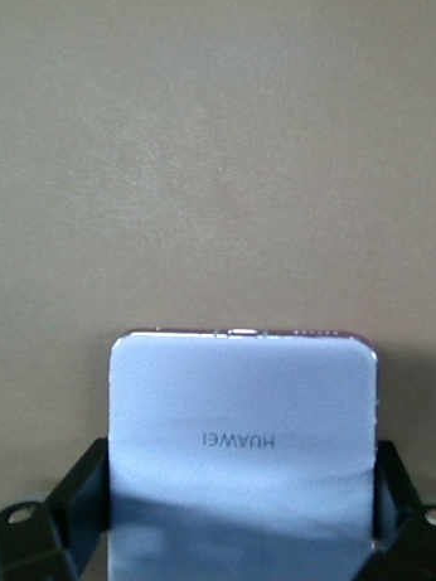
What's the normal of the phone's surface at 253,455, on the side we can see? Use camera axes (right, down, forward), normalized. [-0.15, 0.01, -0.99]
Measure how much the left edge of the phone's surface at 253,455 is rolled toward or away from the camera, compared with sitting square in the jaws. 2° away
